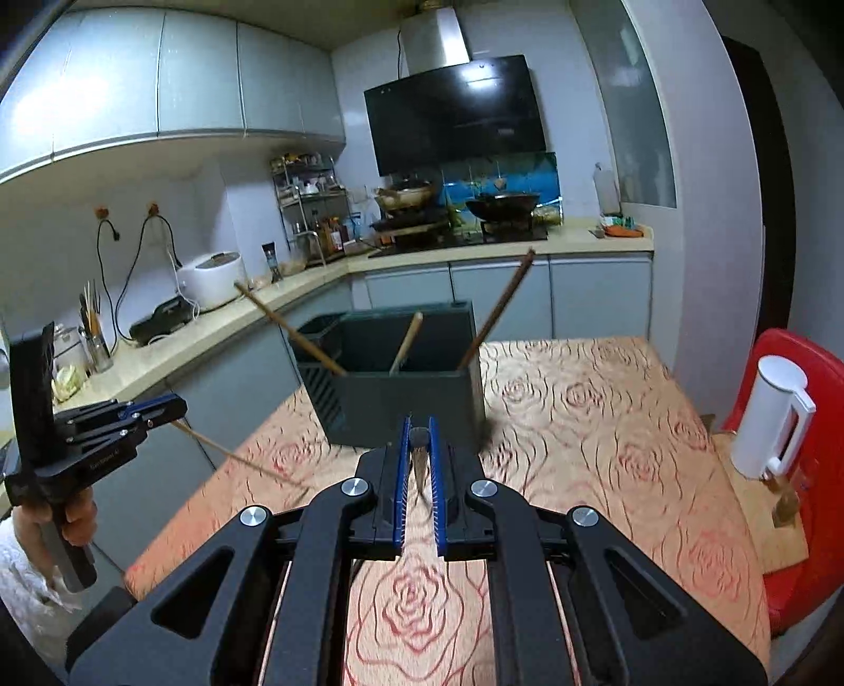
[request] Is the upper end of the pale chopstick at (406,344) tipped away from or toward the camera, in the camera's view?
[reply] toward
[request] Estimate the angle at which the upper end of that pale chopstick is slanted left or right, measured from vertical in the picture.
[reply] 26 degrees right
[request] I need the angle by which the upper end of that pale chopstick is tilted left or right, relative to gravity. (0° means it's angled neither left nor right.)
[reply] 29 degrees right
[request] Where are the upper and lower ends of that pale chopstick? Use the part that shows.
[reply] (421,312) and (391,375)
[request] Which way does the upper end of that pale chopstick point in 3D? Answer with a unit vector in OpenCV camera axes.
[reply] (0.35, -0.65, -0.67)
